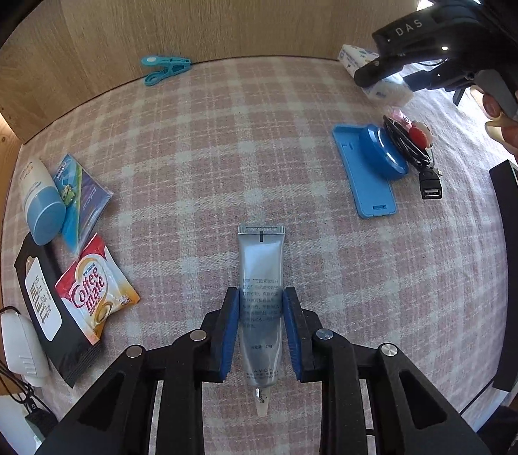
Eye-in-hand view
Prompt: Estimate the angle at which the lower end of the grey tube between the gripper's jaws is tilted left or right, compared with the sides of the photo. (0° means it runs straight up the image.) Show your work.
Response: Ends: lower (260, 416); upper (260, 225)
Result: 0 deg

